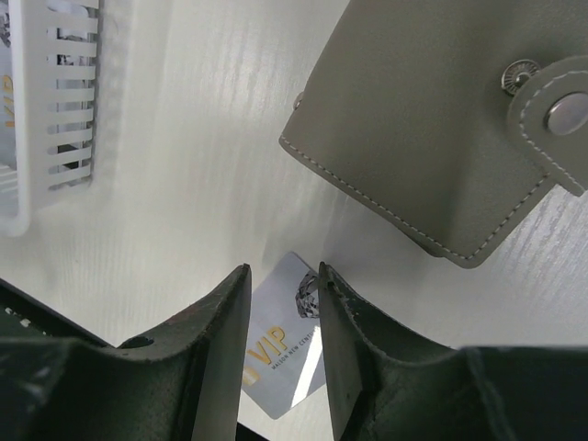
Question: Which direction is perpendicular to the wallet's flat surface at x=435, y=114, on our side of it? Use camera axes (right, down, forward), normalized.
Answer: [-0.40, 0.30, -0.87]

